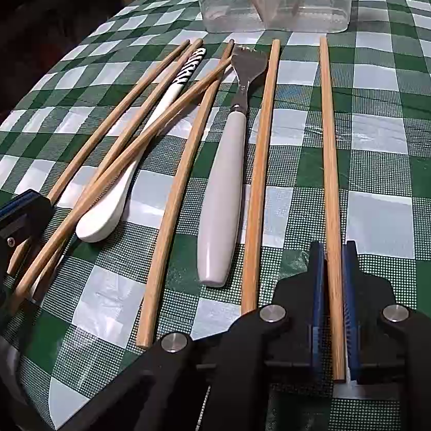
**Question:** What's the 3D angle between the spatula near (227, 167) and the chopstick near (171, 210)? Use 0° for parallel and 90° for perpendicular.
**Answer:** 2°

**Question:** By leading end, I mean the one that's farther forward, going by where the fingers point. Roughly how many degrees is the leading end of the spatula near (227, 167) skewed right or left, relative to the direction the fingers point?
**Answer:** left by 5°

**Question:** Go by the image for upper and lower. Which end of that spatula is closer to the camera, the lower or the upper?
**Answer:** lower

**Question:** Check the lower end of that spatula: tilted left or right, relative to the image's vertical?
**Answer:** left

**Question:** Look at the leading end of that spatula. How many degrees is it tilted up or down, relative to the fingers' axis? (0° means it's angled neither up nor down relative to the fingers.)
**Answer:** up by 35°

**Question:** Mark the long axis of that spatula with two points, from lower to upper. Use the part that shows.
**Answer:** (211, 286) and (253, 50)

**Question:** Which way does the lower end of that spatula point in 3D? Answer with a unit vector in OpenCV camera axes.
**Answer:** [-0.14, 0.84, -0.53]

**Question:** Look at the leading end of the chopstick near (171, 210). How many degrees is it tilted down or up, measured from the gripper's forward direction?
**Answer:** up by 35°

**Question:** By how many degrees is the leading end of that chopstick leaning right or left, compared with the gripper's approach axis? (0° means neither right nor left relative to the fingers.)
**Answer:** left by 3°

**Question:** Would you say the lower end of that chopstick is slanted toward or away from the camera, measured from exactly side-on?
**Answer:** toward

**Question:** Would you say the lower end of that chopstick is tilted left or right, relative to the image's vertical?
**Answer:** left

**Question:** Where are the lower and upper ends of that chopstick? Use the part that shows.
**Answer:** (144, 348) and (218, 76)

